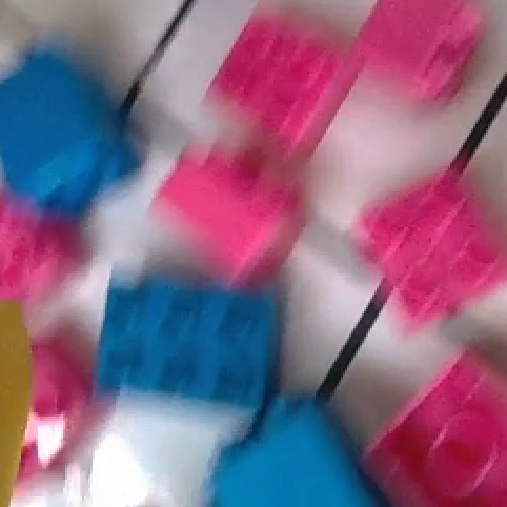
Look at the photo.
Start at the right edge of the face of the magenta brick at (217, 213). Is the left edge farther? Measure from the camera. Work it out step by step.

Normal (right, down, forward): [-0.34, -0.04, -0.94]
Result: yes

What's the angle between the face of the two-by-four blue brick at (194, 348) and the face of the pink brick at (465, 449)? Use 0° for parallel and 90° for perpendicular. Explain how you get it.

Normal (right, down, forward): [-0.26, -0.08, -0.96]
Other normal: [-0.30, -0.06, -0.95]
Result: 3 deg

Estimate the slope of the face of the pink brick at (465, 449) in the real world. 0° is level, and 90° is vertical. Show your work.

Normal (right, down, forward): [-0.30, -0.06, -0.95]
Up: [-0.31, -0.04, -0.95]
Result: 1 deg

